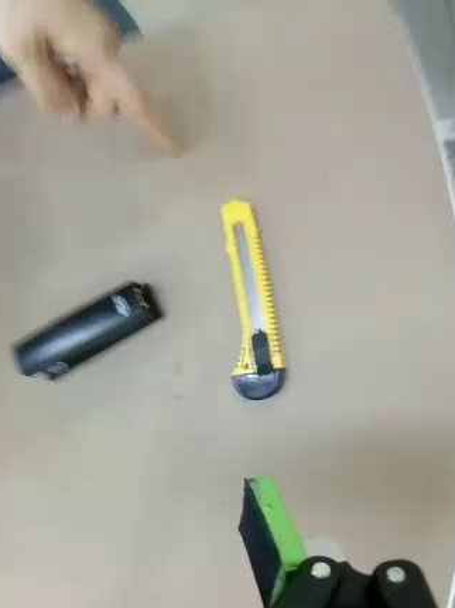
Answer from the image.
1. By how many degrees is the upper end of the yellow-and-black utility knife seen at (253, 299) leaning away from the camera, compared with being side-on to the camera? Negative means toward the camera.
12
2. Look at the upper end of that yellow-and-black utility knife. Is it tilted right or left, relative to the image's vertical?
Left.
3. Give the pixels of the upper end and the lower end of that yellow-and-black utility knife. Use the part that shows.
(235, 200) and (267, 398)
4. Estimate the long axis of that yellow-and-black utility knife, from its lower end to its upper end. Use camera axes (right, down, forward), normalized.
(-0.14, -0.97, 0.20)
